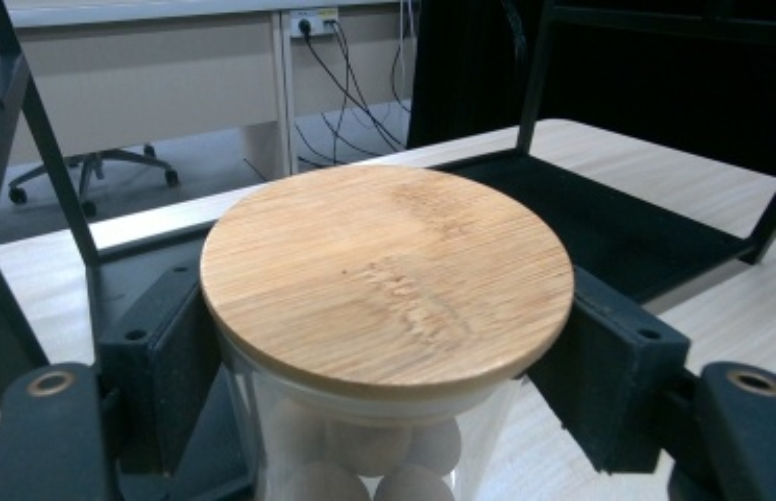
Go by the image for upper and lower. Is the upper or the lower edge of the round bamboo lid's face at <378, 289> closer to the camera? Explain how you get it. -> Normal (right, down, forward): x=0.08, y=-0.79, z=-0.61
Result: The lower edge
